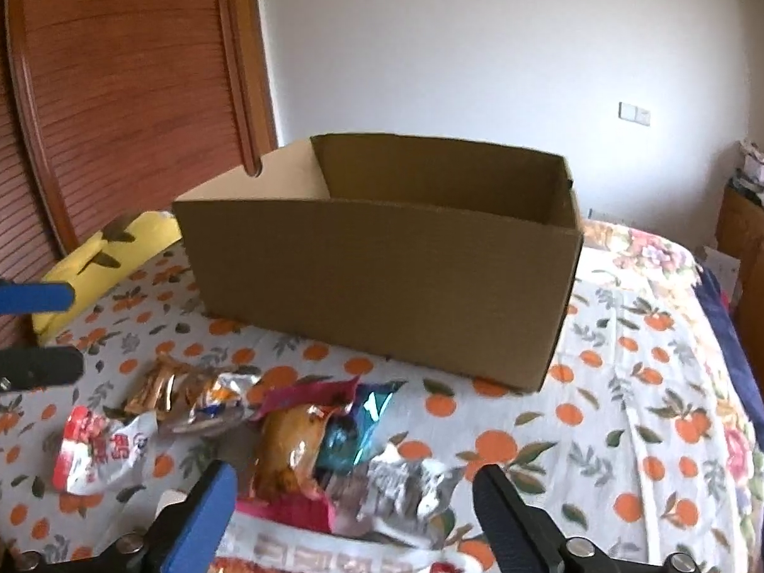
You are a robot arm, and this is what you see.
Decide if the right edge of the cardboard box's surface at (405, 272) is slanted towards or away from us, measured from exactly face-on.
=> towards us
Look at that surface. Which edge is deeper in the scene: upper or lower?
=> the lower edge
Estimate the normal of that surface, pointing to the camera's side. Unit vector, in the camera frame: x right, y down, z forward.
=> [-0.36, 0.53, -0.77]
